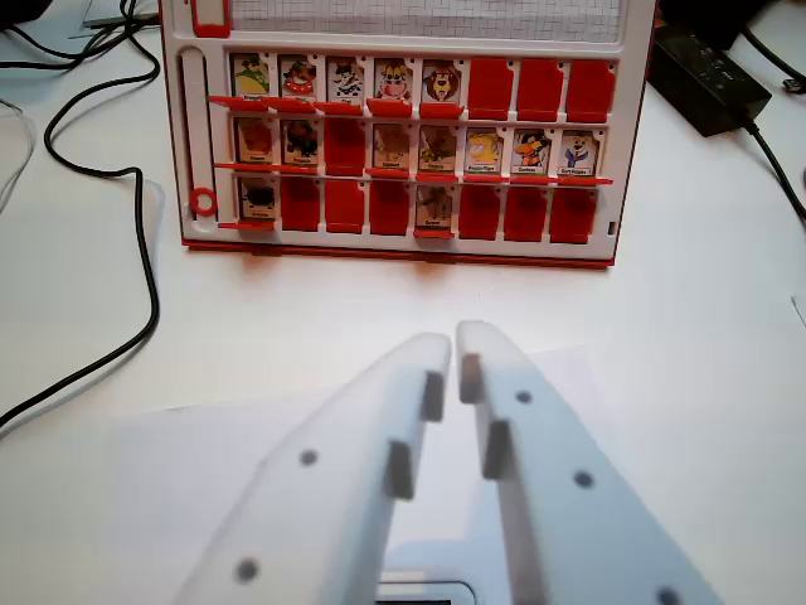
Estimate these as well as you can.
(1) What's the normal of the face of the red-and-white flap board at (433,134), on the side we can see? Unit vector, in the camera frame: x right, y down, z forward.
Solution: x=-0.06, y=0.32, z=-0.94
